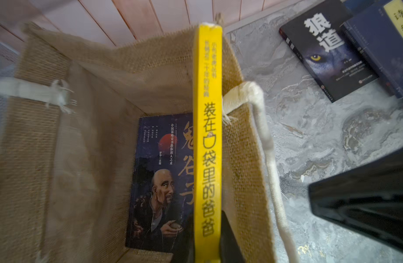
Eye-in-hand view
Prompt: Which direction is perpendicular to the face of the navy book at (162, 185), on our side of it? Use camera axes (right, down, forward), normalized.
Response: (-0.16, -0.24, -0.96)

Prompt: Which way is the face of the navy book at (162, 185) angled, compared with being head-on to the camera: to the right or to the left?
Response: left

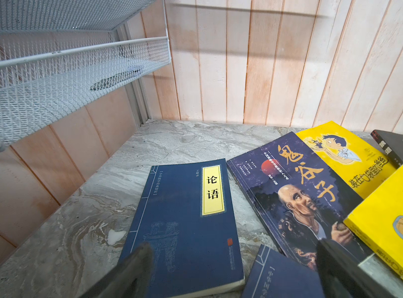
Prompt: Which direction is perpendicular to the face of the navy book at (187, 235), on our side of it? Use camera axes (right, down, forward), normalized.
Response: (-0.10, -0.82, -0.57)

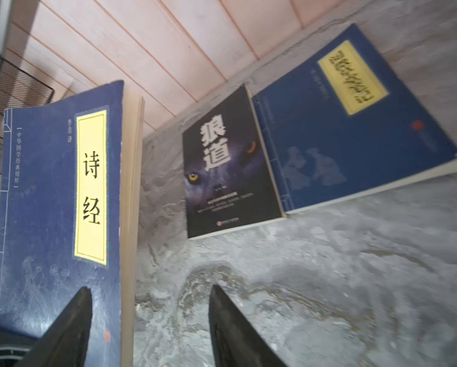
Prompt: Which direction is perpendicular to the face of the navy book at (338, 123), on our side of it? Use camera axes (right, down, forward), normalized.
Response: (-0.59, -0.32, -0.74)

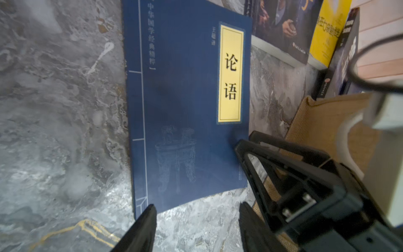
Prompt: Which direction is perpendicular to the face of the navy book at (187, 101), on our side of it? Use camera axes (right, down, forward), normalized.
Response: (0.51, 0.12, -0.85)

